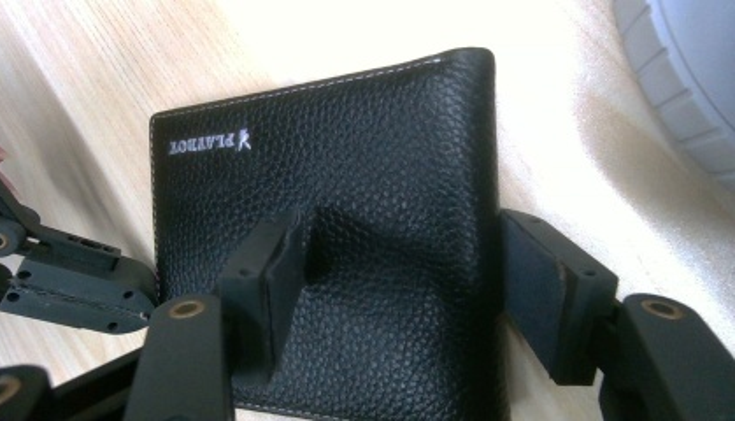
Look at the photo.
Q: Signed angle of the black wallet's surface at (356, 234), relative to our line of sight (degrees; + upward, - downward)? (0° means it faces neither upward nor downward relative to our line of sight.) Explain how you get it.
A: Normal (right, down, forward): [-0.35, 0.05, -0.94]
Result: -6
